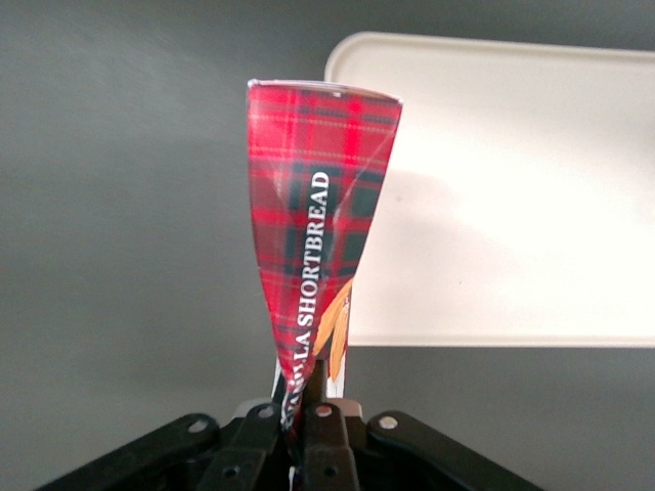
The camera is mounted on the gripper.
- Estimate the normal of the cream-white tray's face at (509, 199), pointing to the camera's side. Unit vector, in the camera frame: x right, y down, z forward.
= [0.07, 0.21, -0.98]
